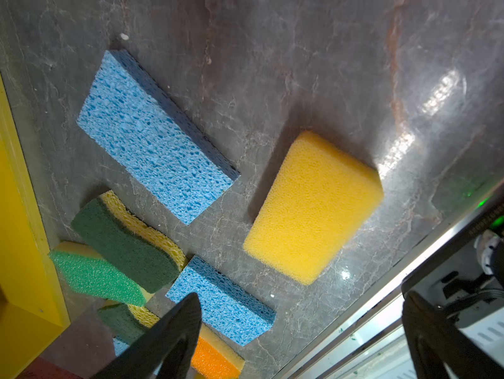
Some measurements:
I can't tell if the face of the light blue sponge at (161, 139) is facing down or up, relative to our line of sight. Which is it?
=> Down
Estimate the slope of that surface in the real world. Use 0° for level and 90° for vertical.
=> 0 deg
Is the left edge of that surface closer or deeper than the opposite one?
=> Deeper
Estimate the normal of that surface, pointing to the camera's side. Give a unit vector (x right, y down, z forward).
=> [-0.38, 0.48, -0.79]
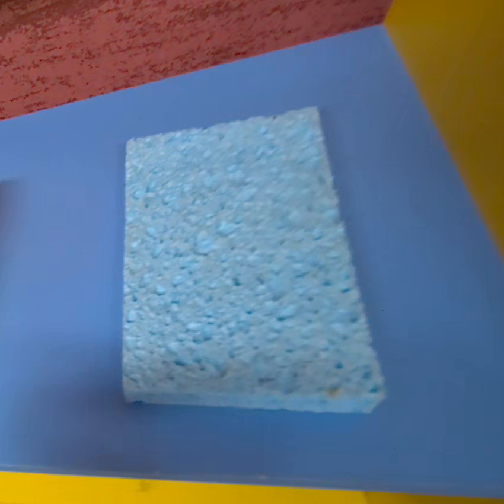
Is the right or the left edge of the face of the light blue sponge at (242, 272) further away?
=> The right edge
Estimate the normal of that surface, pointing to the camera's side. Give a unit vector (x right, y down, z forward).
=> [0.14, -0.60, -0.79]
